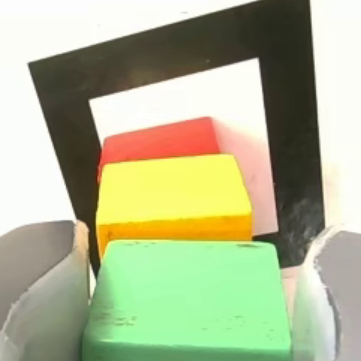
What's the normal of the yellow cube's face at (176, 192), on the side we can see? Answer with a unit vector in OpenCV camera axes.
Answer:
[-0.04, -0.90, -0.43]
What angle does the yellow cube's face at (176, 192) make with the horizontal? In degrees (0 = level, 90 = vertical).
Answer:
88°
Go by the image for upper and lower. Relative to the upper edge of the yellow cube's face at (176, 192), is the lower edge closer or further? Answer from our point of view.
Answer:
Closer
